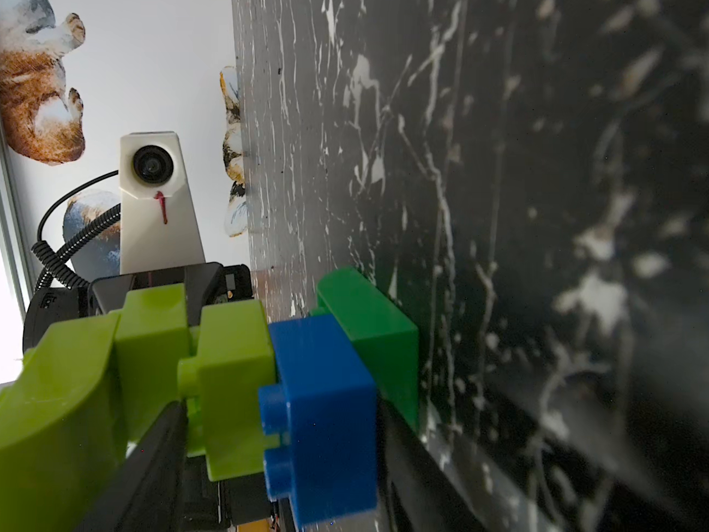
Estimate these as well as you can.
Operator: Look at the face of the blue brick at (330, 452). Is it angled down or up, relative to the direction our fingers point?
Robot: Up
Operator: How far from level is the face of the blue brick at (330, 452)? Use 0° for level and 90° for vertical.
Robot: 89°
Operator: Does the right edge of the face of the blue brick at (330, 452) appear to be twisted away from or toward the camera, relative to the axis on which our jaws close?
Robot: Away from the camera
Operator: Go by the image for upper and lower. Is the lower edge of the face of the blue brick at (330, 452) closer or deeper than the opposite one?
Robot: Deeper
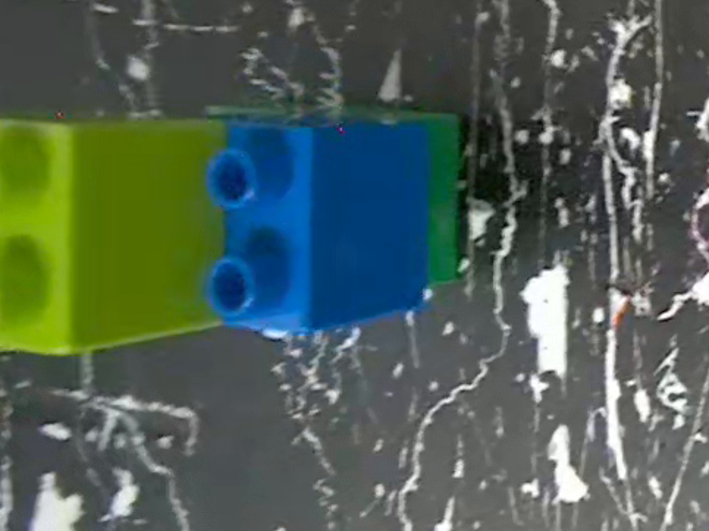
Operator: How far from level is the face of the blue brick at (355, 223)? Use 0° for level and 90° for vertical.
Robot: 87°
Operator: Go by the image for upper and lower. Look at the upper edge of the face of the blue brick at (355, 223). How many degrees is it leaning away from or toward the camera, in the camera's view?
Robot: 7° toward the camera
